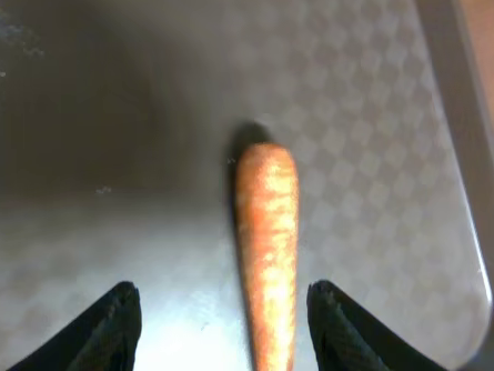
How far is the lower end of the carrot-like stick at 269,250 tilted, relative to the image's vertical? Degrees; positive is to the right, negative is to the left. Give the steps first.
Ends: lower 275,370; upper 264,143
Result: 3
